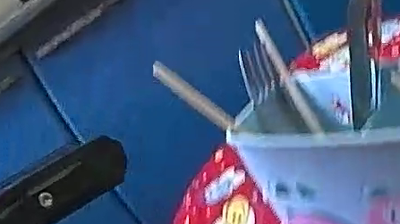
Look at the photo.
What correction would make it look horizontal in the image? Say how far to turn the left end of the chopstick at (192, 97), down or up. Turn it down by 38°
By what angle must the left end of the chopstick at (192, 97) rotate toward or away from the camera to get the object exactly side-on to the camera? Turn it away from the camera by 5°
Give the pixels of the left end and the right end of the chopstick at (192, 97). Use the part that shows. (151, 65) and (233, 128)
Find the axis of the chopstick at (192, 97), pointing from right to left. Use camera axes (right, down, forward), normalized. x=-0.81, y=-0.58, z=-0.12
